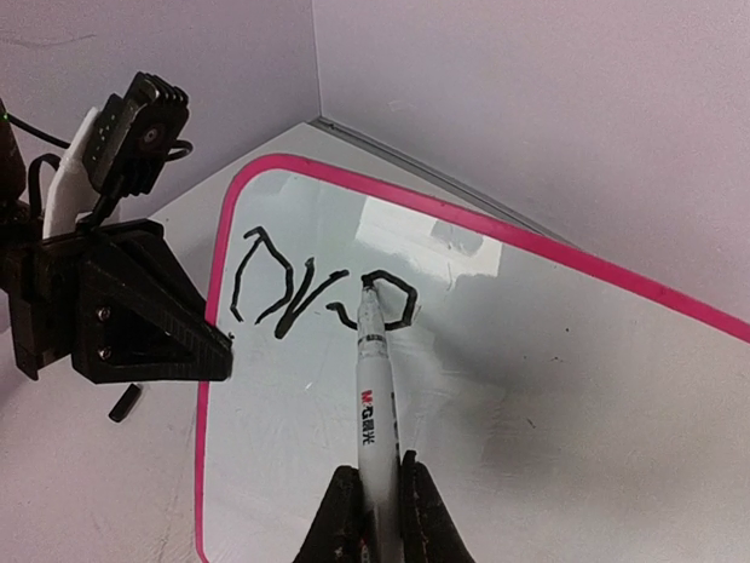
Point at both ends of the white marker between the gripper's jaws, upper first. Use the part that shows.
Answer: <368, 281> and <385, 562>
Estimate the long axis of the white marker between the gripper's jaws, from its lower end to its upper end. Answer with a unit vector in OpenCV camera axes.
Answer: x=-0.05, y=-0.63, z=0.77
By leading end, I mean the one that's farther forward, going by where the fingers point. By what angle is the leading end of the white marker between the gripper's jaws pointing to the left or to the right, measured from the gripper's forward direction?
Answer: Left by 3°
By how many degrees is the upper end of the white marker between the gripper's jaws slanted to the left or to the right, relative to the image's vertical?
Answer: Left by 3°
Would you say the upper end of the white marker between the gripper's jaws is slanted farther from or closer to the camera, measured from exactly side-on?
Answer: Farther
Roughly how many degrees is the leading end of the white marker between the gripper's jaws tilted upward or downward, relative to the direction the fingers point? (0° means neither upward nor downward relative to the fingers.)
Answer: Up by 12°
